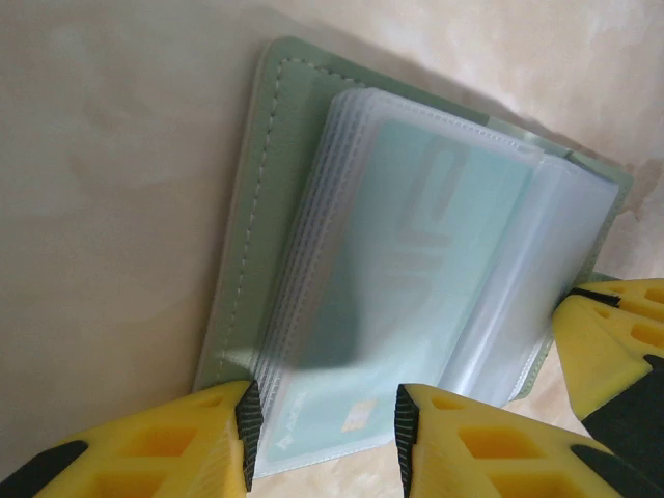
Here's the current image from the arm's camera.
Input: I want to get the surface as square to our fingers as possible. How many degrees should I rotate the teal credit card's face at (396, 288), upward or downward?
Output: turn it upward by 2 degrees
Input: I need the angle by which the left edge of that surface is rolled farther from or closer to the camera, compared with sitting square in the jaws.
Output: closer to the camera by 34 degrees
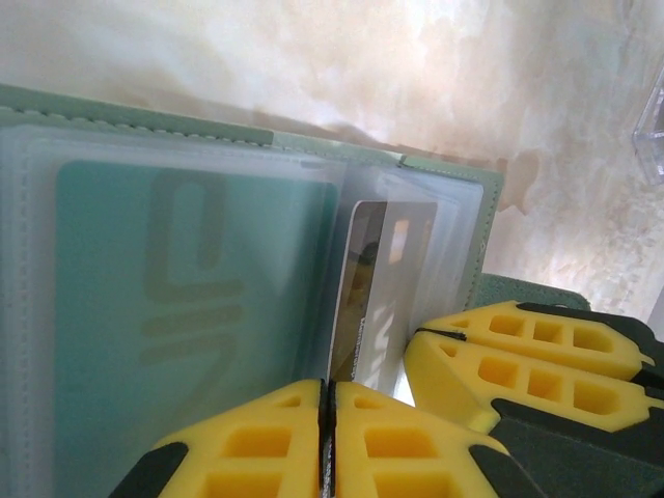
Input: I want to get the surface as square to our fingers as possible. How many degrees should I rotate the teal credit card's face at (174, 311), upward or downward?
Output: turn it downward by 3 degrees
